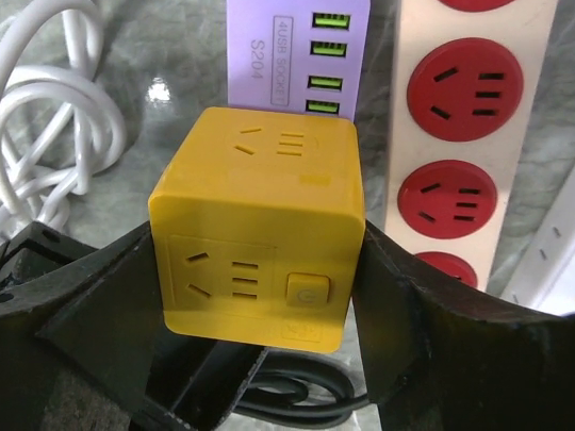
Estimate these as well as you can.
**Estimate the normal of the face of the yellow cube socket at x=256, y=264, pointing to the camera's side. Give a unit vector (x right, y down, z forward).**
(-0.09, 0.58, -0.81)

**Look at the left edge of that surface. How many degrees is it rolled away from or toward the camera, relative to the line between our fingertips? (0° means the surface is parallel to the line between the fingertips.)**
6° away.

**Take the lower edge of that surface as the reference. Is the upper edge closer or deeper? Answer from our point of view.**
Closer.

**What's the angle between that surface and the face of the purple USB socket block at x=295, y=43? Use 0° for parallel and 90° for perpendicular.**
4°.

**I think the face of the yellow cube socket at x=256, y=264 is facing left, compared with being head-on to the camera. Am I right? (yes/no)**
Yes.

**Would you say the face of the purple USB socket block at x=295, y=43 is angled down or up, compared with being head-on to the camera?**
Down.

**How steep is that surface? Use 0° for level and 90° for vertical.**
3°.

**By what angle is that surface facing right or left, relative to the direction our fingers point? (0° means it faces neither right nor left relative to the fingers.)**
11° left.

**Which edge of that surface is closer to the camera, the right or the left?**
Right.

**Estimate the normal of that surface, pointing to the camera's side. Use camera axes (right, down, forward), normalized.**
(-0.17, 0.57, -0.80)

